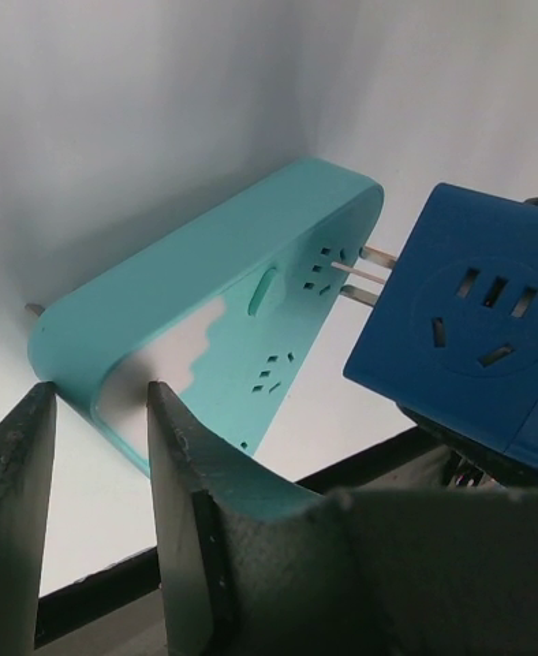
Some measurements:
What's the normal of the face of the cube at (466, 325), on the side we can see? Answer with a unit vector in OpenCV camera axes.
[-0.36, -0.10, -0.93]

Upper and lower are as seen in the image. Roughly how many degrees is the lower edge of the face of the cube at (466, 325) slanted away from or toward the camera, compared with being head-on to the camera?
6 deg toward the camera

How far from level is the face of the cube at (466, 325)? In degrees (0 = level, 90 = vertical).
76 deg

